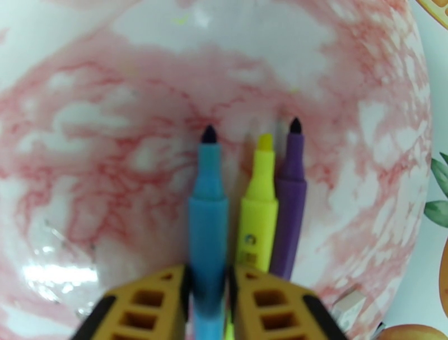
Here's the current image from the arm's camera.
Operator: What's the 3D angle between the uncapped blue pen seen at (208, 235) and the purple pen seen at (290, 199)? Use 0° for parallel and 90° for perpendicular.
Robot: 4°
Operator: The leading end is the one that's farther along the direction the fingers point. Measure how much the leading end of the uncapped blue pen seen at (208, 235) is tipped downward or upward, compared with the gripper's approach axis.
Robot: up by 67°
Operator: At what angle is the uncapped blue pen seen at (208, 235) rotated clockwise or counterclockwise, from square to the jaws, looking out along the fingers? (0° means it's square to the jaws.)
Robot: CW by 1°
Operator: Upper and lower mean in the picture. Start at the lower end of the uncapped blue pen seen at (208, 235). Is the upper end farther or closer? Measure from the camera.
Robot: closer
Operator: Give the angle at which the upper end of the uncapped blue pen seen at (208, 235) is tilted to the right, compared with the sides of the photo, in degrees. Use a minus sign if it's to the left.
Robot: 0
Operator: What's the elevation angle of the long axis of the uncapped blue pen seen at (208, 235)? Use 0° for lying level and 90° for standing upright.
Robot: 4°
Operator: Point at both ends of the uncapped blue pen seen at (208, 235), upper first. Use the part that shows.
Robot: (208, 126) and (207, 339)
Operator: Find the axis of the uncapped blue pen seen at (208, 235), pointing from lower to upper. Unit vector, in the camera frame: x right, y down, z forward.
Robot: x=0.01, y=-0.99, z=-0.11
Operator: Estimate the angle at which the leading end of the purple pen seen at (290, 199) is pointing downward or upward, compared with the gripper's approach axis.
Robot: up by 63°
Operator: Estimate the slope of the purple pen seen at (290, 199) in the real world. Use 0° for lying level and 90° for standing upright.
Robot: 6°
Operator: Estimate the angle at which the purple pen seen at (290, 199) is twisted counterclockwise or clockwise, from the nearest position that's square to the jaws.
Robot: CW by 4°
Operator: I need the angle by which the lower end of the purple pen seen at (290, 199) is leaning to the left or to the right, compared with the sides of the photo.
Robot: left by 5°
